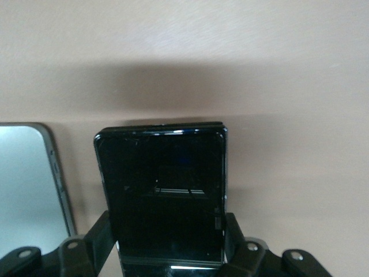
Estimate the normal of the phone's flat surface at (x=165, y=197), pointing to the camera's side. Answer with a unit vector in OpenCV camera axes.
[-0.04, 0.33, -0.94]

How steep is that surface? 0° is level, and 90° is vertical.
1 deg

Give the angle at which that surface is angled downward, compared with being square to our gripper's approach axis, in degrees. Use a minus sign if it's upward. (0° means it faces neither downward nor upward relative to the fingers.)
13

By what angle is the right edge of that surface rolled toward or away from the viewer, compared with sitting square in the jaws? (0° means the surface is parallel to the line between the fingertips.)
toward the viewer by 2 deg

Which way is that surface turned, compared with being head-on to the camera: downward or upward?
downward

